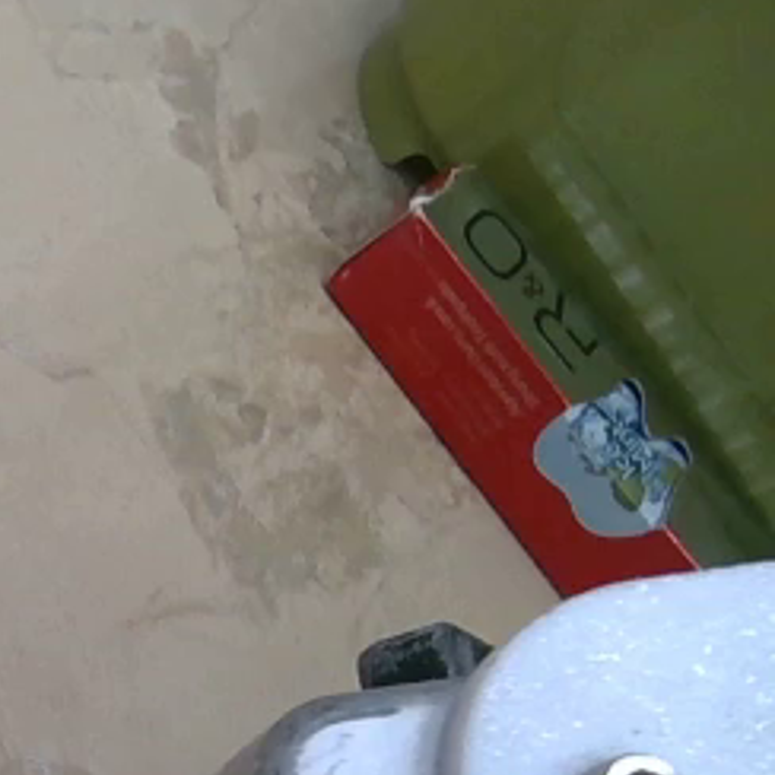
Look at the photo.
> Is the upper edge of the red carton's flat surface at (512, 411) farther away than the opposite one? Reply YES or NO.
NO
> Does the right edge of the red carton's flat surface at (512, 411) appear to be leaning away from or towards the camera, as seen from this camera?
towards
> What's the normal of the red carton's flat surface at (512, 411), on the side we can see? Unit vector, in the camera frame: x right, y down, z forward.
x=-0.33, y=0.36, z=-0.87
